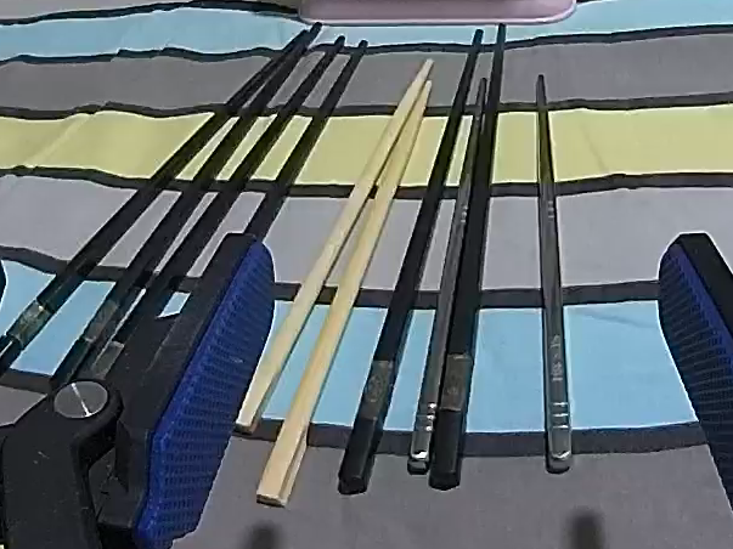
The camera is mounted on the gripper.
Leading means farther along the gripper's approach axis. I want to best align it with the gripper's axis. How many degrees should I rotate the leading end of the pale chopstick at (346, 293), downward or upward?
turn it down by 16 degrees
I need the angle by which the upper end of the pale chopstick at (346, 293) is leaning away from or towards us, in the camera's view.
away by 42 degrees
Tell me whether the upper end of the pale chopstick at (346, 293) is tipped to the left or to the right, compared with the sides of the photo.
right
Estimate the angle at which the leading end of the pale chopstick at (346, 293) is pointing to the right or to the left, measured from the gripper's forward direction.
right by 10 degrees
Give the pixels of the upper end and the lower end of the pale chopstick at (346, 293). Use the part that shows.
(429, 80) and (266, 503)
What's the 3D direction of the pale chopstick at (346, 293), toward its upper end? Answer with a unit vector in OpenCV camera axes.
(0.27, -0.72, 0.64)
